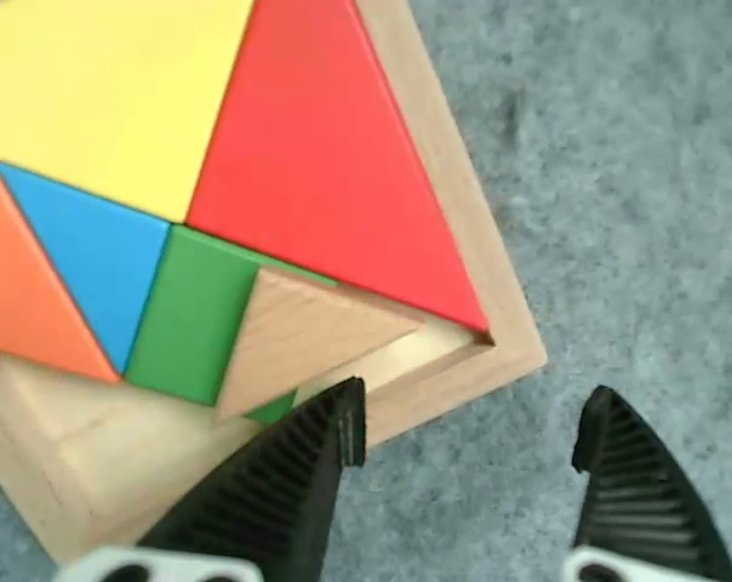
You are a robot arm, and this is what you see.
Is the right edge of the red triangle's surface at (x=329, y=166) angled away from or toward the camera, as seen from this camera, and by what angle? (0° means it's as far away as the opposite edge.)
away from the camera by 1 degree
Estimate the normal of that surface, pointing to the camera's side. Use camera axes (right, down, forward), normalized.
(0.08, 0.19, -0.98)
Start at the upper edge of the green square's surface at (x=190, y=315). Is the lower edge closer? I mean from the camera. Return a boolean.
false
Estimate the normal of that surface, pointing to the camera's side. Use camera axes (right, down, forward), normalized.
(0.06, 0.19, -0.98)
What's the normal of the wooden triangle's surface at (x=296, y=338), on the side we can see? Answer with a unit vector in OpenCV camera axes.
(0.09, 0.23, -0.97)
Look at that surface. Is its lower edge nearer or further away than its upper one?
further away
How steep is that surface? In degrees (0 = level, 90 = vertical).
3 degrees
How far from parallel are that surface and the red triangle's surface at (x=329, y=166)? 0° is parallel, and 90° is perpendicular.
2 degrees
